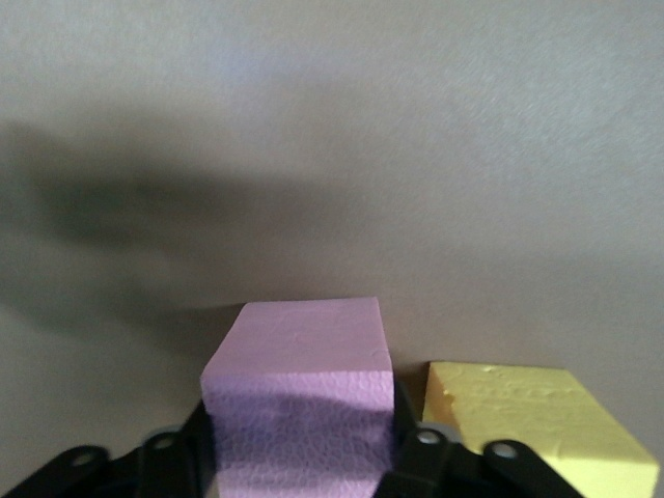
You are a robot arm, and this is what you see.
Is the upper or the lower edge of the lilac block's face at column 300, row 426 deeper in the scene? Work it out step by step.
Normal (right, down, forward): x=-0.02, y=0.16, z=-0.99
Result: Lower.
